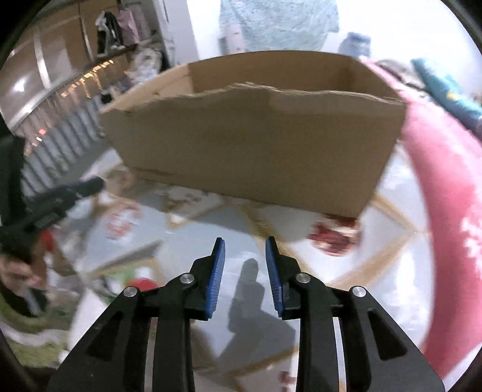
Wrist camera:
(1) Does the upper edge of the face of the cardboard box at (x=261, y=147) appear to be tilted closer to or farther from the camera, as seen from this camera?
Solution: closer
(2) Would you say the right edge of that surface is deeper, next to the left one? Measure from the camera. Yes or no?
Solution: no
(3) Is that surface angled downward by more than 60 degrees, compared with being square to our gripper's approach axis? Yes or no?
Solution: no
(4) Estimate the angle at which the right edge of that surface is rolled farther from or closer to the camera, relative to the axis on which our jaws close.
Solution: closer by 19 degrees
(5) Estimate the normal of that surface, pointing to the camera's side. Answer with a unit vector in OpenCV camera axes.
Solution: [-0.33, 0.76, -0.56]
